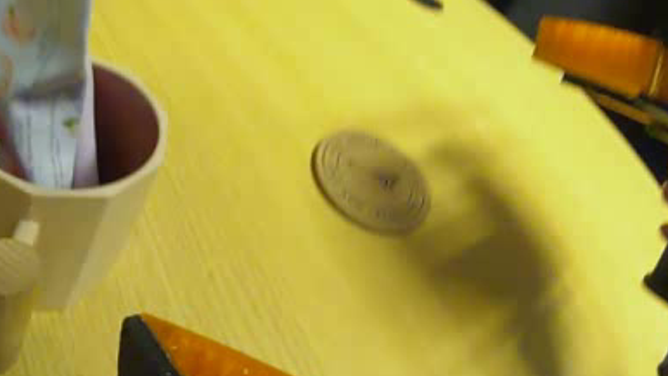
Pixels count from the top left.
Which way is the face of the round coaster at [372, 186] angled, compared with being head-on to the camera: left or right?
Right.
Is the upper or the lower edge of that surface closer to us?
Lower.
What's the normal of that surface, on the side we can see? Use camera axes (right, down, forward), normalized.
x=0.50, y=-0.57, z=-0.66
